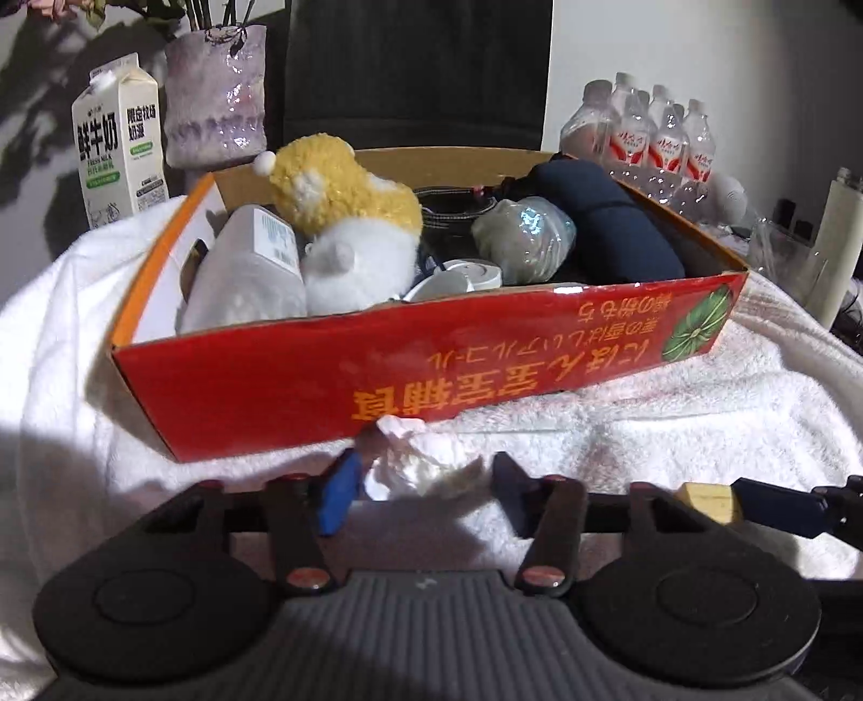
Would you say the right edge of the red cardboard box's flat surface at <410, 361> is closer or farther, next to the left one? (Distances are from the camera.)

farther

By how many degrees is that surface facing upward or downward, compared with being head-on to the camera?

downward by 47°

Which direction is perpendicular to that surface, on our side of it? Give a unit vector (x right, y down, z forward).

(0.30, 0.68, -0.67)

